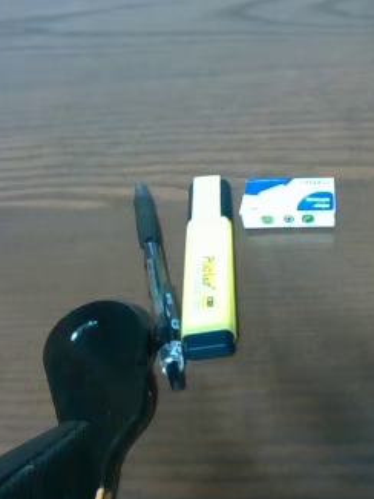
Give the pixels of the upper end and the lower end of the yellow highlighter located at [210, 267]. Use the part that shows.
[209, 175] and [211, 359]
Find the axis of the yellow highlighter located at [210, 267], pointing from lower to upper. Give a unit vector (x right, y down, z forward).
[0.02, -0.76, 0.65]
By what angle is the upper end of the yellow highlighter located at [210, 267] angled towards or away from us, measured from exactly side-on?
away by 40°
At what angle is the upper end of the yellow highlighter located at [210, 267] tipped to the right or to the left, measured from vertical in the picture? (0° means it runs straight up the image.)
left by 1°
